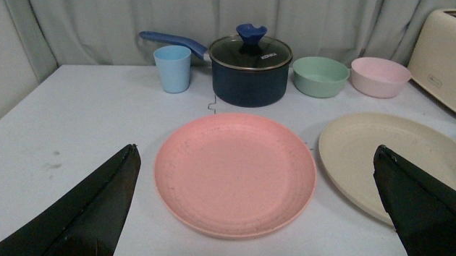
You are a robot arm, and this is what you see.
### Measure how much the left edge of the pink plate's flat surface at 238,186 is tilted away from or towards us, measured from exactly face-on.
Towards by 2°.

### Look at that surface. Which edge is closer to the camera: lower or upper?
Lower.

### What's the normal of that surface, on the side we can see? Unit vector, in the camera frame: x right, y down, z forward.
(0.01, -0.78, -0.63)

